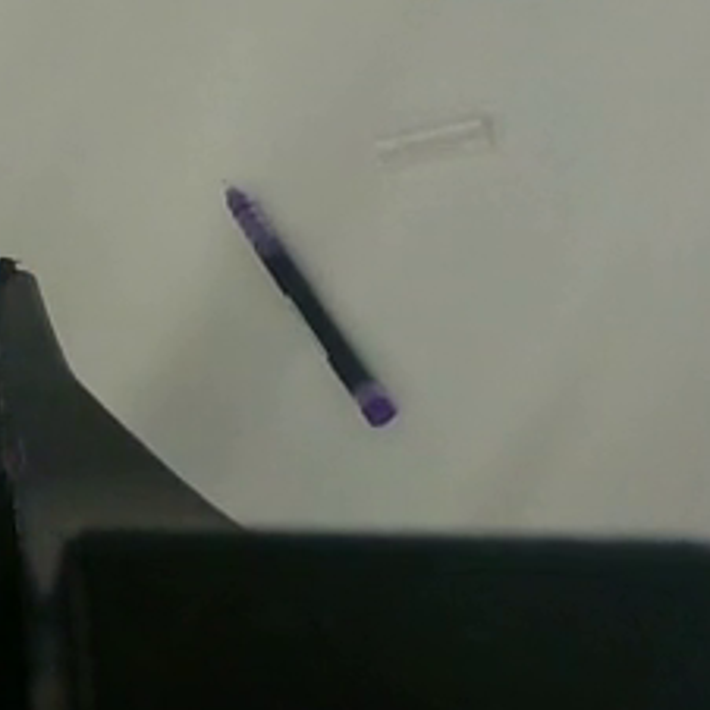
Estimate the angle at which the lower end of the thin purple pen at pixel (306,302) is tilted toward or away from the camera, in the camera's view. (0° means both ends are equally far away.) Toward by 36°.
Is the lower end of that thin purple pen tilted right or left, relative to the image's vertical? Right.
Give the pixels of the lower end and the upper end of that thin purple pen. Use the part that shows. (387,424) and (230,187)
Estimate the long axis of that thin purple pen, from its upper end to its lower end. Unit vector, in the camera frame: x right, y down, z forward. (0.46, 0.71, -0.54)
